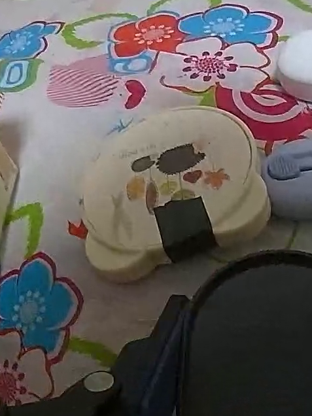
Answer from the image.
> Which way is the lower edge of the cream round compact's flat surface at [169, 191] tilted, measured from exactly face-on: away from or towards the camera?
Towards.
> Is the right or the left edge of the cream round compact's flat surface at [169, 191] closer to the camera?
The right edge.
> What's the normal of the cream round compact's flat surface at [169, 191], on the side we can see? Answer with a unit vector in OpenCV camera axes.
[-0.35, -0.58, -0.73]
